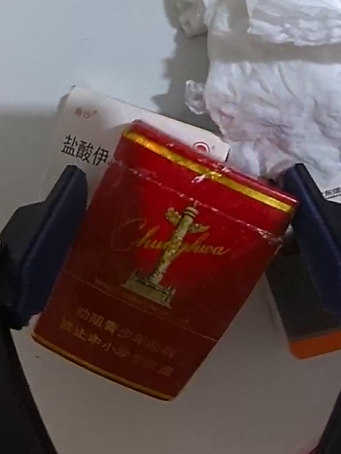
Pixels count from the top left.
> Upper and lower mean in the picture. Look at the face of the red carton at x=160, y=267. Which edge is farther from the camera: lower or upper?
lower
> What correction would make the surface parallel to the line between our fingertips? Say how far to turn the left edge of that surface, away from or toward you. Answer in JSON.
{"turn": "toward", "degrees": 4}
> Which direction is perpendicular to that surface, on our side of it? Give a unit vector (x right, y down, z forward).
x=-0.10, y=0.29, z=-0.95
